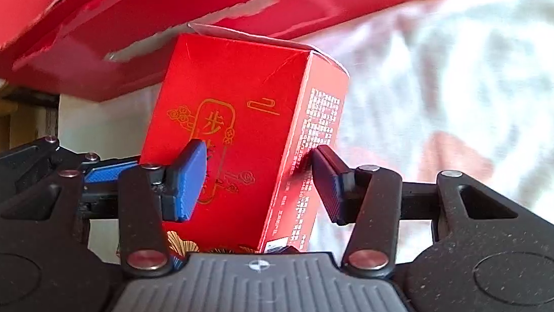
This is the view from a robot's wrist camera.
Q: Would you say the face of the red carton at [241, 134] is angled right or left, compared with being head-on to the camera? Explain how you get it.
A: Normal (right, down, forward): [-0.41, -0.11, -0.90]
Result: Left
